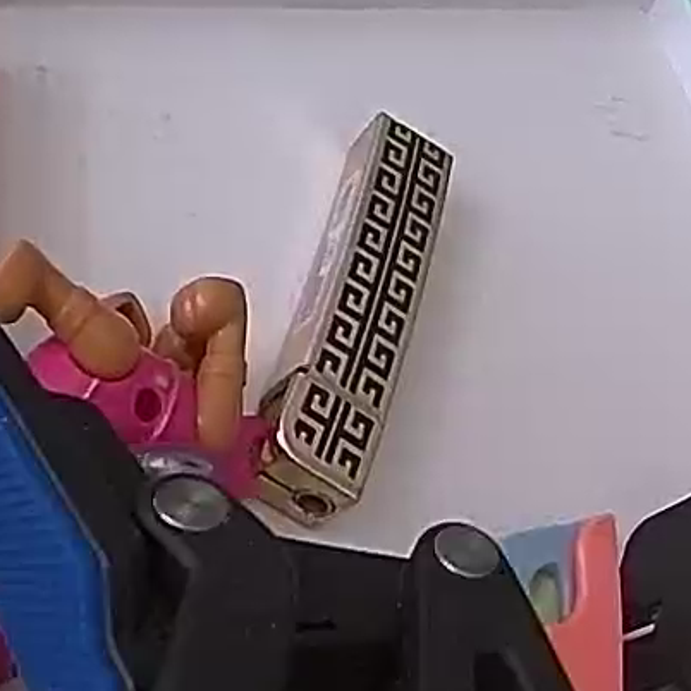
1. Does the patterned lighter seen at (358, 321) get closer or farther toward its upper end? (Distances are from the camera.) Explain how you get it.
Ends: upper (407, 119); lower (289, 517)
Axis, lower to upper (right, down, forward): x=0.23, y=-0.78, z=0.58
Result: Farther
